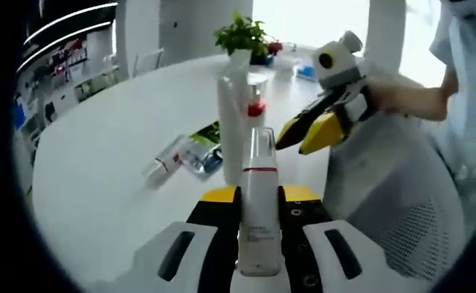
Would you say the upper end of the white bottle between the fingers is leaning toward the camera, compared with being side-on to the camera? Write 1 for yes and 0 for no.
0
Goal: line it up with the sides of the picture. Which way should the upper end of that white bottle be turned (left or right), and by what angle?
turn it right by 1°
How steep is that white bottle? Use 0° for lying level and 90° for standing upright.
9°
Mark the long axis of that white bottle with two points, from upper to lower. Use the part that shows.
(258, 127) and (261, 276)
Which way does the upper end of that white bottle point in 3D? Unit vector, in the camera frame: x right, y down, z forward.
(0.08, -0.76, 0.64)
